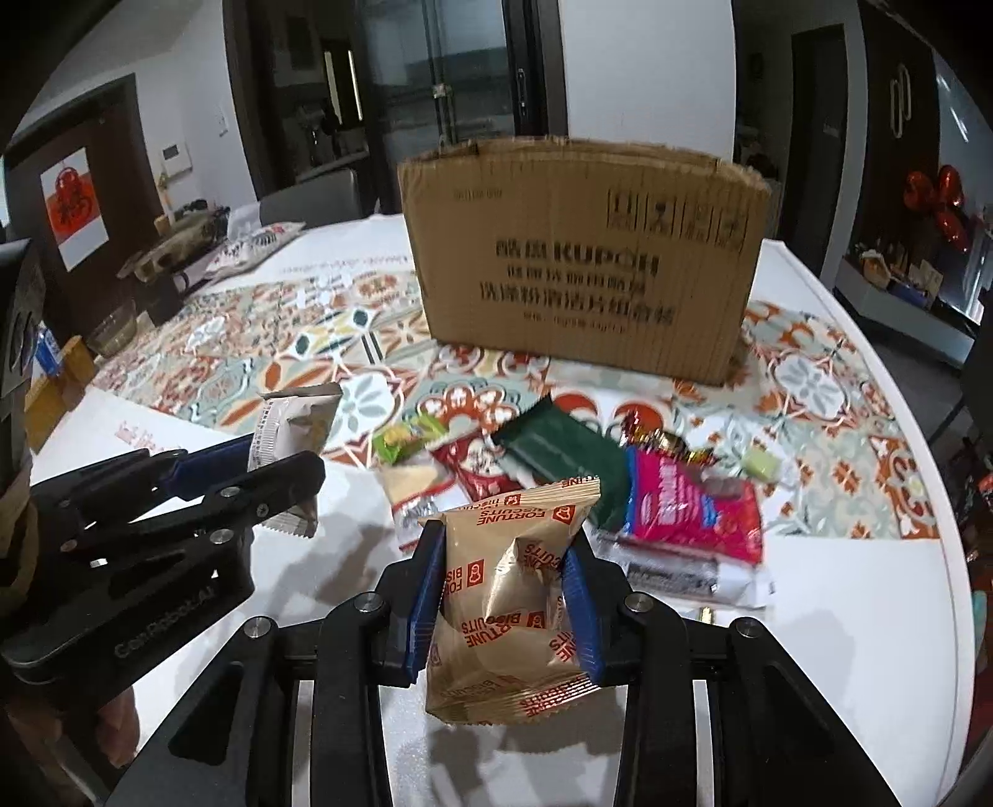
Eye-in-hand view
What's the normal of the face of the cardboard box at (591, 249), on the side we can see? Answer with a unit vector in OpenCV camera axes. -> (-0.33, 0.69, -0.64)
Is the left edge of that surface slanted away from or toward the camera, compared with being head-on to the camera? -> away
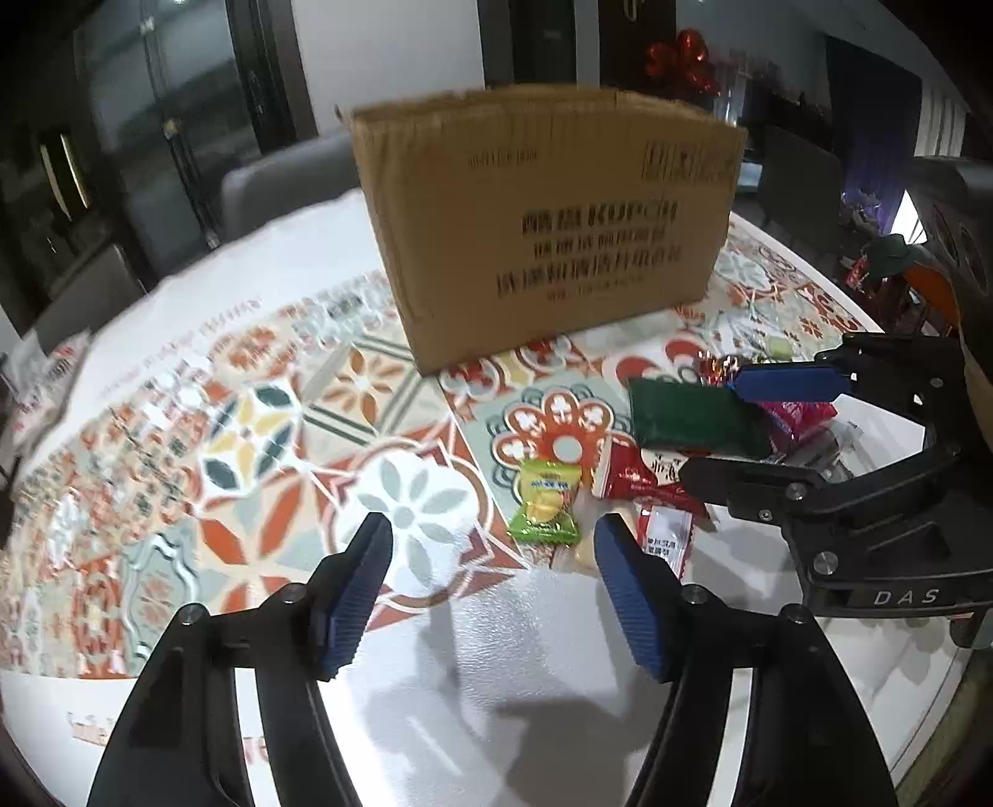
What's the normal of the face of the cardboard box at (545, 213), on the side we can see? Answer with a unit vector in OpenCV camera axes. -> (0.35, 0.74, -0.58)
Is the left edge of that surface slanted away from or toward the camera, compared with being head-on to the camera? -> toward
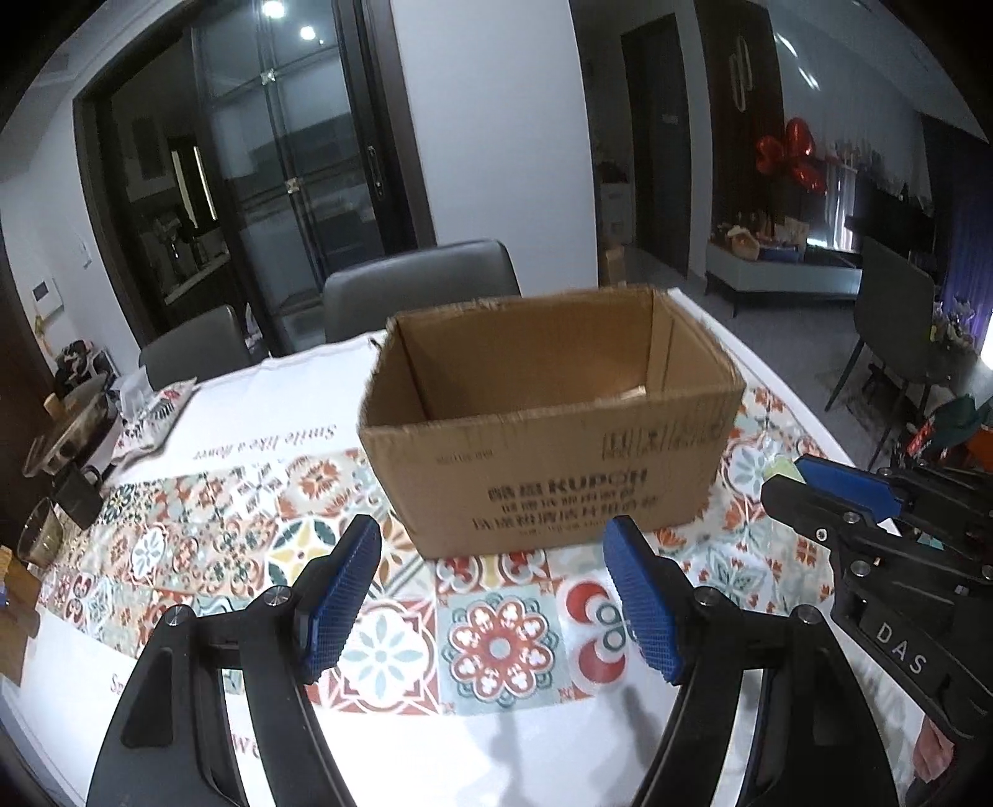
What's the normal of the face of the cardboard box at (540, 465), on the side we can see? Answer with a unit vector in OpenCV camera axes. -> (0.04, 0.64, -0.77)
